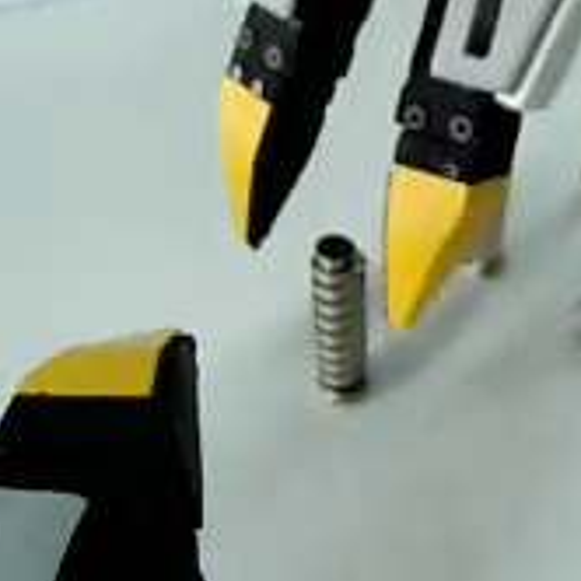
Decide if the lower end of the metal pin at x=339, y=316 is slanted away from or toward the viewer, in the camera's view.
away from the viewer
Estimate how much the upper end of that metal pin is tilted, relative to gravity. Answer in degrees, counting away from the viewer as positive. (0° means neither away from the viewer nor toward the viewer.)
-1
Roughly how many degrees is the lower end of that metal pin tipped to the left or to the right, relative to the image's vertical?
2° to the right
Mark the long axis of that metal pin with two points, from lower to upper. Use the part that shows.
x=343, y=397 and x=337, y=236
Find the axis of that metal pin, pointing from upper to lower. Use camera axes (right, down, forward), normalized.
(0.04, 0.71, 0.70)
